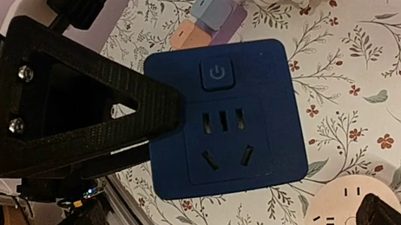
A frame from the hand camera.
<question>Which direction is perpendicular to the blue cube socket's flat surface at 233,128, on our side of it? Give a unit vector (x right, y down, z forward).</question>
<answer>x=-0.08, y=-0.18, z=-0.98</answer>
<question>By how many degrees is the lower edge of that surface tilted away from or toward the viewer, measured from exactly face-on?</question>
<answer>toward the viewer by 7°</answer>
